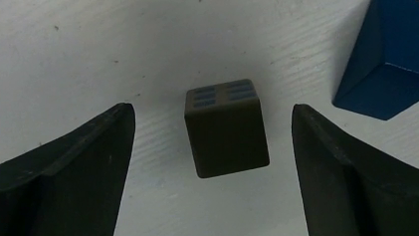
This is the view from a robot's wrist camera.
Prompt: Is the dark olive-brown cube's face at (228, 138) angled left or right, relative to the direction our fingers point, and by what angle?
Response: 2° right

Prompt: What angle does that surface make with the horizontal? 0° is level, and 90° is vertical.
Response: 3°

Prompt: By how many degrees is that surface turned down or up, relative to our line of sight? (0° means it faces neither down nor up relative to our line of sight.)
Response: 27° down

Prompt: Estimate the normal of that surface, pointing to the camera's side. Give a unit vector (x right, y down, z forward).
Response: [0.00, 0.41, -0.91]

